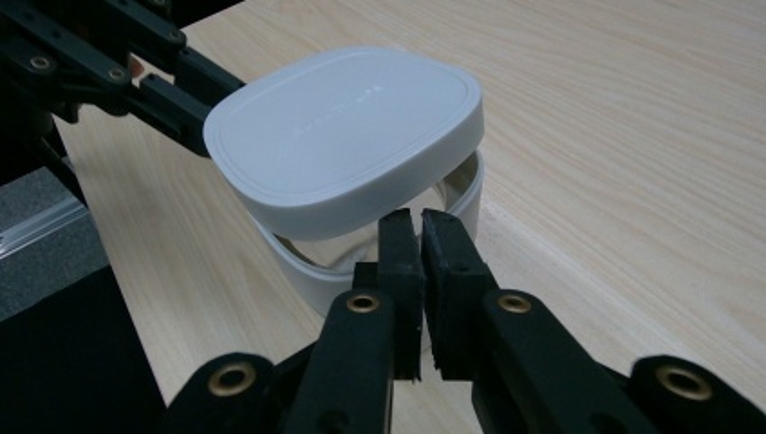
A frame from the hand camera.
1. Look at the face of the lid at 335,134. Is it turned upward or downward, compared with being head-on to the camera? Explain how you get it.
Normal (right, down, forward): x=-0.18, y=-0.63, z=-0.76
Result: Upward.
